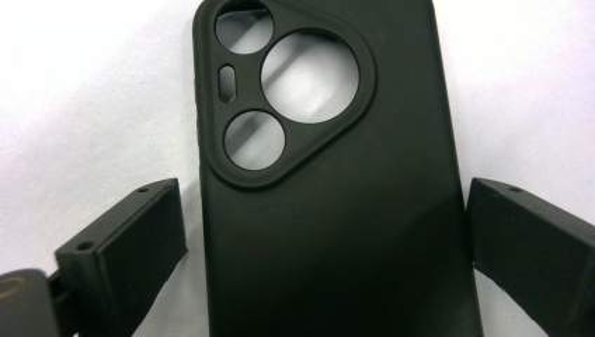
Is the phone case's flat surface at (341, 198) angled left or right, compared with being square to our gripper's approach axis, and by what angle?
0 degrees.
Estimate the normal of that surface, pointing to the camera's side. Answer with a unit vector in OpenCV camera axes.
(0.01, -0.09, -1.00)
